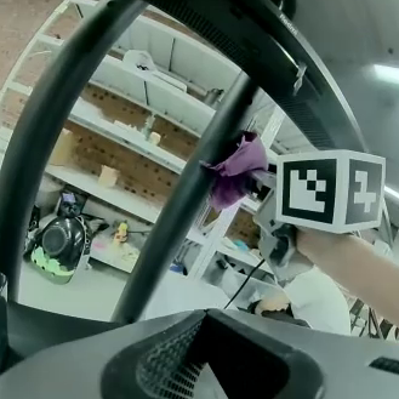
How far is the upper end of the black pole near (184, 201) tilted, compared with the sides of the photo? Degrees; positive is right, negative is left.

27

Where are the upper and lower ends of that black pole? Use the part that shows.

(251, 78) and (124, 325)

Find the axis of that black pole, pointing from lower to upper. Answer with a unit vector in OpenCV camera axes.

[0.46, -0.89, -0.02]

